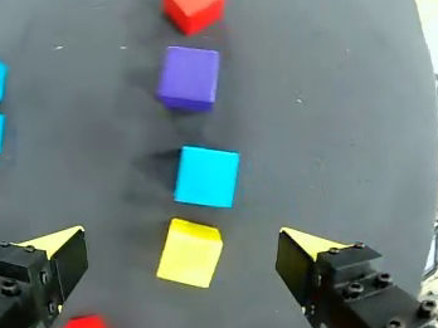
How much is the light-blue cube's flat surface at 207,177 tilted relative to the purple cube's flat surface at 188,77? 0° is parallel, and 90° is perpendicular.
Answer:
2°
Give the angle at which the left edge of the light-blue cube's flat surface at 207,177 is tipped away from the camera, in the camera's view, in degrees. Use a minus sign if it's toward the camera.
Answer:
-6
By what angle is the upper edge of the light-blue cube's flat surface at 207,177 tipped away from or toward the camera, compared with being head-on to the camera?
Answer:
6° toward
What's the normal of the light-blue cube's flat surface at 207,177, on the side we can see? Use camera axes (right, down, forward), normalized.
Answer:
x=0.14, y=0.04, z=-0.99
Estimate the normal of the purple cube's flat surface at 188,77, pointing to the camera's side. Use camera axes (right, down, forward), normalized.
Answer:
x=0.12, y=0.02, z=-0.99
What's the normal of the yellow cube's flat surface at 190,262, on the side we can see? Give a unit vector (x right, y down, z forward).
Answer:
x=0.13, y=-0.01, z=-0.99
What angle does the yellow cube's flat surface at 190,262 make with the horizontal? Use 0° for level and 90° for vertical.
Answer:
1°
